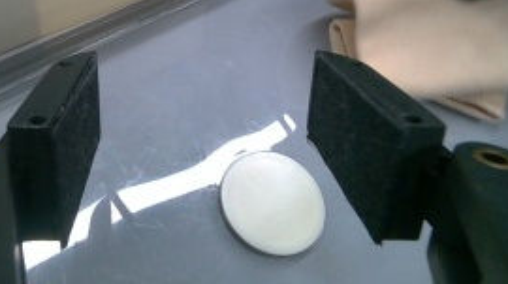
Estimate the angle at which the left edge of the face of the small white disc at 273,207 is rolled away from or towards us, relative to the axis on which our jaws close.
4° towards
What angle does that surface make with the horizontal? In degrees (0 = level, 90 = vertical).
1°
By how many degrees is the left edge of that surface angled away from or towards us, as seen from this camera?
17° towards
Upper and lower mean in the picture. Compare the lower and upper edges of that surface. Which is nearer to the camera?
lower
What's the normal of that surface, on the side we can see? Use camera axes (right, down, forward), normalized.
(0.24, -0.48, -0.84)
